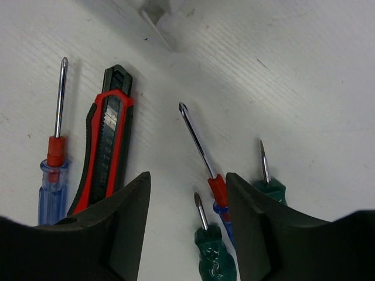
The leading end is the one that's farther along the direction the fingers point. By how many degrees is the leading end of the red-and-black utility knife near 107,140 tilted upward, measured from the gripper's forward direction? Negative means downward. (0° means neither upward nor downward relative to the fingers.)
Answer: 60
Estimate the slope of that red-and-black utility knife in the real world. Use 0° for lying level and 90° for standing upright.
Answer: 0 deg
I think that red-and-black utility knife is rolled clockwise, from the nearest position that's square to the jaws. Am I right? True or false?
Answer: true
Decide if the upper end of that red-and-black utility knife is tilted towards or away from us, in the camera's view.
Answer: towards us
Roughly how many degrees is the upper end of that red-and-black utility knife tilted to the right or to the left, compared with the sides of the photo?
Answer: to the right by 9 deg
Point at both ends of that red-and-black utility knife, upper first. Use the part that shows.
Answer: 119,65 and 94,217
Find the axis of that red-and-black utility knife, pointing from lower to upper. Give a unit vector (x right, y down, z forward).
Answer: x=0.26, y=-0.92, z=-0.29
